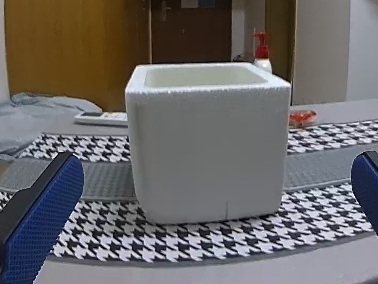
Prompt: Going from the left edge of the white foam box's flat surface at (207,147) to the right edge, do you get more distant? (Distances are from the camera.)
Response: Yes.

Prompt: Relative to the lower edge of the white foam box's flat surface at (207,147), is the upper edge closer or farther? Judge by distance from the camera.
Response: Closer.

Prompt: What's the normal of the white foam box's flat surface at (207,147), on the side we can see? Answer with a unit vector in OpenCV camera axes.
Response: [0.10, 0.37, -0.93]

